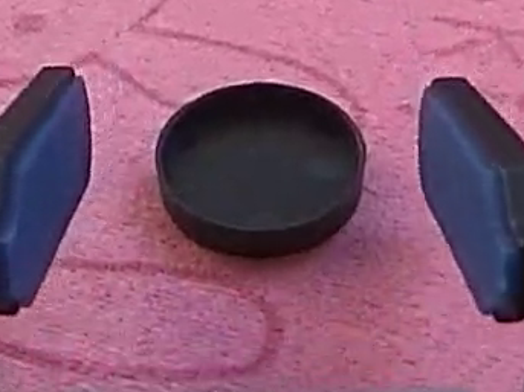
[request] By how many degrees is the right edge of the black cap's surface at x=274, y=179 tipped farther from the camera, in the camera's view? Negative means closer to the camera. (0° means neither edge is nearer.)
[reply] -4
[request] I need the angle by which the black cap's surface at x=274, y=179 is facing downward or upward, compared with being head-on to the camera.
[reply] 7 deg downward
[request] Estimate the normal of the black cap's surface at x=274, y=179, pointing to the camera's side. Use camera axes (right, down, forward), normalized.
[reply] x=-0.08, y=0.14, z=-0.99
